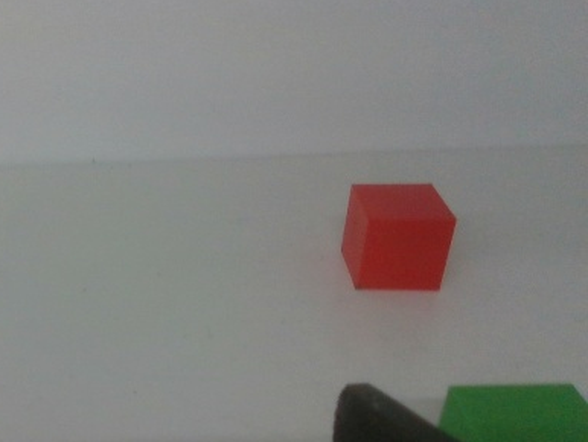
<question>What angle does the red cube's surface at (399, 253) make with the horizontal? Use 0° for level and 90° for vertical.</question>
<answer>89°</answer>
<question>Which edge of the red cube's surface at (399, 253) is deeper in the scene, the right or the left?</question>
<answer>Right</answer>
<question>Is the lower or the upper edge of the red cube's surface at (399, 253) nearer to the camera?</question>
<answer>Upper</answer>
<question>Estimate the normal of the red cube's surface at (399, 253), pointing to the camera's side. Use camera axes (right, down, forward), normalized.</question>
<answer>(0.09, 0.49, -0.86)</answer>
